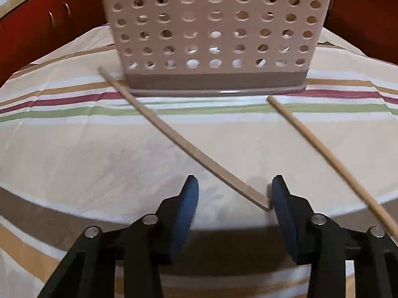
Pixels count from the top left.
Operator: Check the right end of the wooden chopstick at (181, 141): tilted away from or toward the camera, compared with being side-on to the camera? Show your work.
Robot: Ends: right (270, 208); left (98, 68)
Axis, left to right (right, down, forward): x=0.71, y=0.54, z=-0.44
Result: Toward the camera
